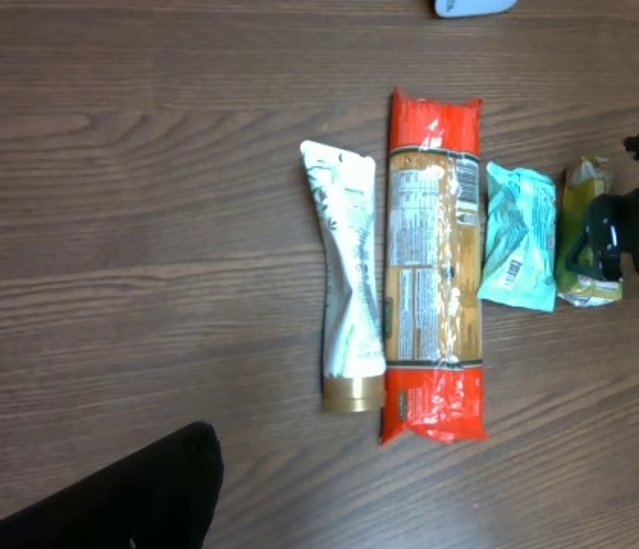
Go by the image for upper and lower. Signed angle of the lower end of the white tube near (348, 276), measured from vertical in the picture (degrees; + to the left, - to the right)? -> -3
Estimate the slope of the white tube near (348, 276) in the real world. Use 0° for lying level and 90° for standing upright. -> 2 degrees
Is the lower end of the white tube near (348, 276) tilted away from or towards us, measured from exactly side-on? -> towards us
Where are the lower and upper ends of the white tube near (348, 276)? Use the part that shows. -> (356, 411) and (340, 140)
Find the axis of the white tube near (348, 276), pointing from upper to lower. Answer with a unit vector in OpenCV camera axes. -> x=0.05, y=0.98, z=-0.17
